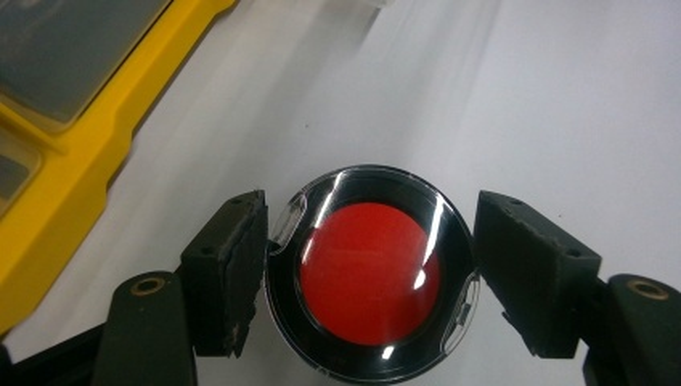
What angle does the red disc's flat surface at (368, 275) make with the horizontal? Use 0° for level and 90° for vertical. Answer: 3°.
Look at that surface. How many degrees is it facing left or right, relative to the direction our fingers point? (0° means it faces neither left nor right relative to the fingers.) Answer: 1° right.
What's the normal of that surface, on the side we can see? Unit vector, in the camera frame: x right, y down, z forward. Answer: (0.01, -0.30, -0.95)
